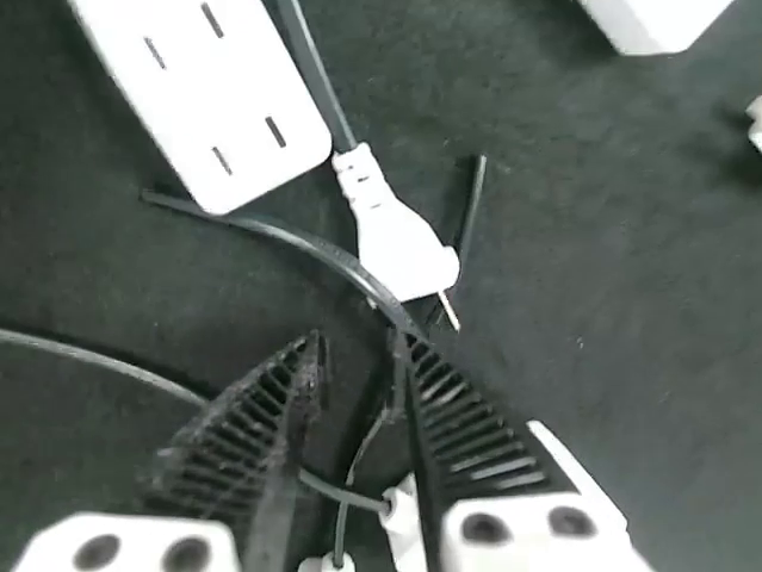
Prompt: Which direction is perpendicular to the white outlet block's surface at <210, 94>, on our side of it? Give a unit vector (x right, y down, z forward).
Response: (0.25, 0.35, -0.90)

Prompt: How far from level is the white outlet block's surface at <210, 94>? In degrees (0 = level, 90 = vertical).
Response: 3°

